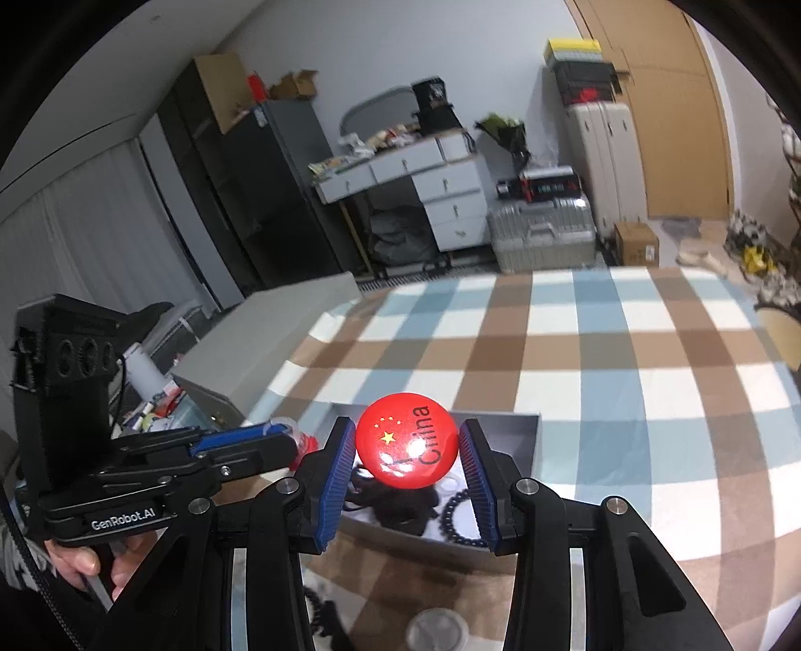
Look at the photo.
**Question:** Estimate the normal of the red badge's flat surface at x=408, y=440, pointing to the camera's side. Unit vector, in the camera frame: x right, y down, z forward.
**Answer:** x=0.15, y=-0.68, z=-0.72

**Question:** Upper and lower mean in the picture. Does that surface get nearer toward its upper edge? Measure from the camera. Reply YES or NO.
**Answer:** NO

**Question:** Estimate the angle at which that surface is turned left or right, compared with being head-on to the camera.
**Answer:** right by 10°

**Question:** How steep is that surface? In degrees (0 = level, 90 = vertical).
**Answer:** 32°

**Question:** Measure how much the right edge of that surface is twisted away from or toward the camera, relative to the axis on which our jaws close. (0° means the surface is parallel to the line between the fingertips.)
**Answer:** away by 9°

